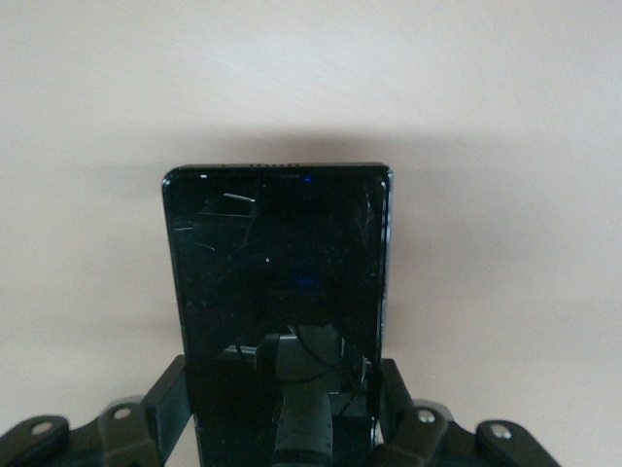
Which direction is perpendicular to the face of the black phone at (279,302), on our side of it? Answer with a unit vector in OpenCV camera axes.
(-0.05, 0.27, -0.96)

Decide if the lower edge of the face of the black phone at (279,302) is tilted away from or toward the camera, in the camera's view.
away from the camera

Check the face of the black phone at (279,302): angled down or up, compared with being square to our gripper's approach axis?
down

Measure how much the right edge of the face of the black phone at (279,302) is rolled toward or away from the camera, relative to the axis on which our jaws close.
3° toward the camera

